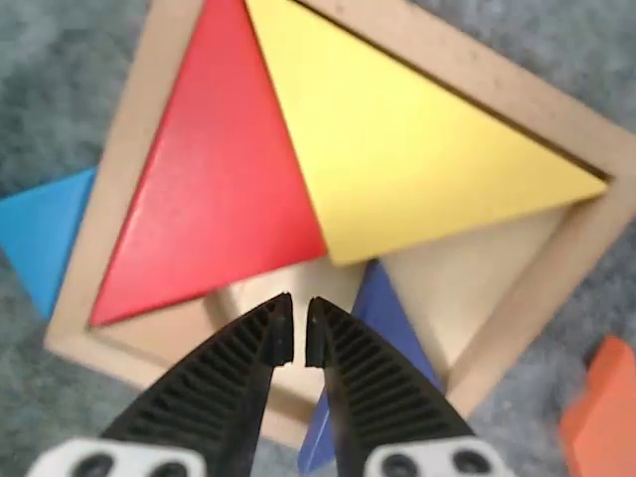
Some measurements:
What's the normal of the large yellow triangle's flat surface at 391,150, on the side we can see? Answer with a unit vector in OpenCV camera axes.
(-0.03, 0.37, -0.93)
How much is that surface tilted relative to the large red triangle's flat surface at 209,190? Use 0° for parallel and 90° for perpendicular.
1°
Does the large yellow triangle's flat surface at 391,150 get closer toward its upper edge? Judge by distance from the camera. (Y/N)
Y
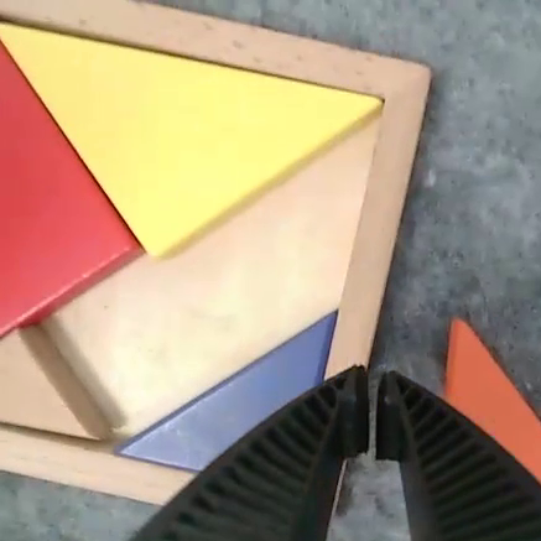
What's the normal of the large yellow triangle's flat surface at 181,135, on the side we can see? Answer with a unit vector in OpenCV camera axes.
(-0.21, 0.04, -0.98)
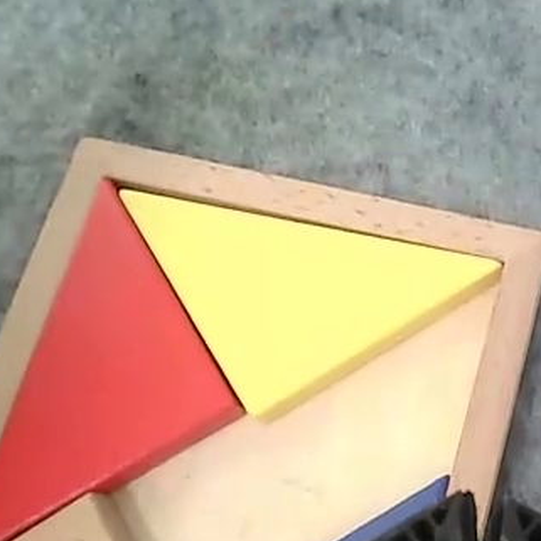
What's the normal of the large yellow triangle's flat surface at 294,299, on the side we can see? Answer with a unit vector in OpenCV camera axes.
(-0.26, -0.37, -0.89)
